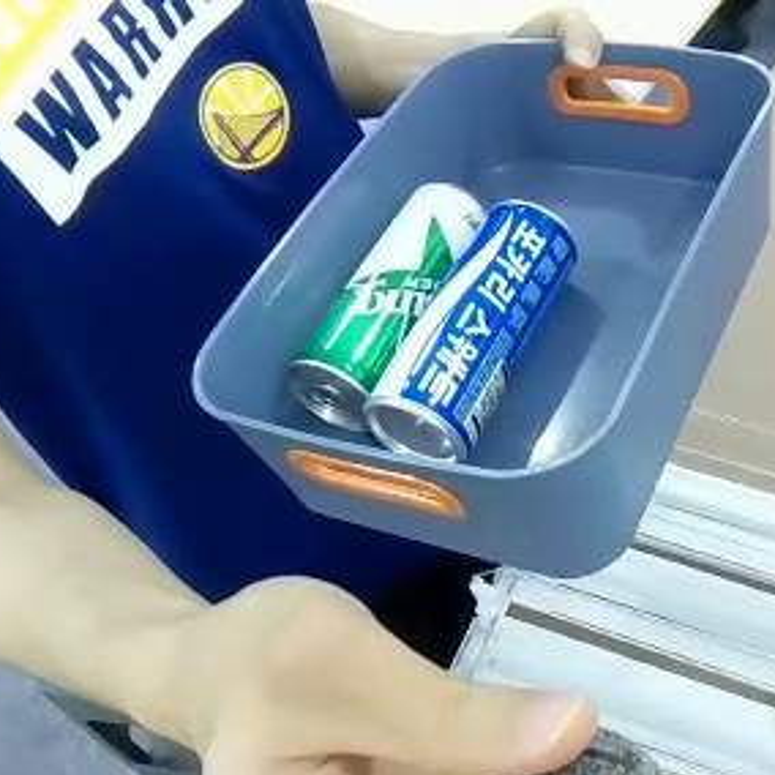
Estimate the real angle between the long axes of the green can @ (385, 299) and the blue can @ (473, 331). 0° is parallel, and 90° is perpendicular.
3°
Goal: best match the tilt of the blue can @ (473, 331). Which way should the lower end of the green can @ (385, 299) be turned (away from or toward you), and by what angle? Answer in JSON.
{"turn": "toward", "degrees": 2}
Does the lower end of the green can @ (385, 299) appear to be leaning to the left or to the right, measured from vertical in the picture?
Left
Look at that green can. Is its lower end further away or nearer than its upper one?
Nearer
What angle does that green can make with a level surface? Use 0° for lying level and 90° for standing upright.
0°
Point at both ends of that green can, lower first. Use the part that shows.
(312, 412) and (462, 189)
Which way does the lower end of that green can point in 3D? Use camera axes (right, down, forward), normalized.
(-0.47, 0.78, -0.41)
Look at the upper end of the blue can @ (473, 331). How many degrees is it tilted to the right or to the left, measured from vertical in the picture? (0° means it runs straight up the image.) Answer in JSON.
{"direction": "right", "degrees": 33}
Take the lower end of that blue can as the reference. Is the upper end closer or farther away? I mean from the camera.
Farther away
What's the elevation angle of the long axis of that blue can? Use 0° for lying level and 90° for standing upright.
2°
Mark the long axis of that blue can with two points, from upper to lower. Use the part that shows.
(552, 212) and (398, 451)
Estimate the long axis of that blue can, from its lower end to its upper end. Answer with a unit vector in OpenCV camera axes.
(0.48, -0.75, 0.45)
